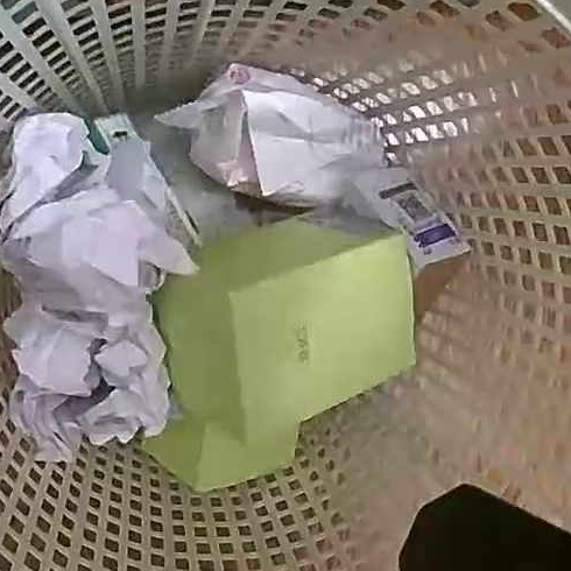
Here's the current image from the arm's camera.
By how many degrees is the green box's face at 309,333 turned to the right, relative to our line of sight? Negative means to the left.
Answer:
42
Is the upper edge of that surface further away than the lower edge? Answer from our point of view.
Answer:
Nope.
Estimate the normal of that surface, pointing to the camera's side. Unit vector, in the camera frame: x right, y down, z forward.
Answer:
x=0.63, y=0.17, z=-0.76
